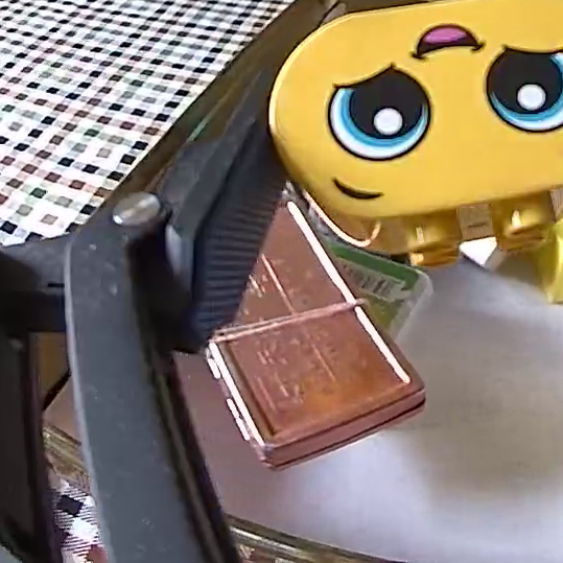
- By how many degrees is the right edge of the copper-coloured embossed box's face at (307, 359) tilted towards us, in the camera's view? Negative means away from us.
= 1
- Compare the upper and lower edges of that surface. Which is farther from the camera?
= upper
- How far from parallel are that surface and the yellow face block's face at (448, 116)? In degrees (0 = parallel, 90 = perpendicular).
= 31 degrees
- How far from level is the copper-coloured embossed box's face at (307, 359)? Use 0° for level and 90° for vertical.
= 6 degrees
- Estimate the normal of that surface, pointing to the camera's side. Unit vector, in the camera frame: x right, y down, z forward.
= (-0.02, -0.58, -0.81)
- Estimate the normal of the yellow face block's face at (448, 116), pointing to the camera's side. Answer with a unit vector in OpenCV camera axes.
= (-0.22, -0.12, -0.97)
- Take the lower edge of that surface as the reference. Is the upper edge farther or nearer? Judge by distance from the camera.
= farther
